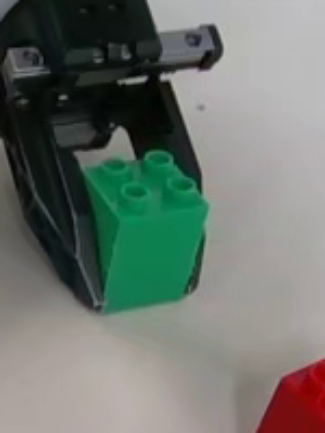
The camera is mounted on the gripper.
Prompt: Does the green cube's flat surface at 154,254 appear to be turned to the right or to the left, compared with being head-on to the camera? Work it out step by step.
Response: Normal (right, down, forward): [0.44, 0.51, -0.74]
Result: to the right

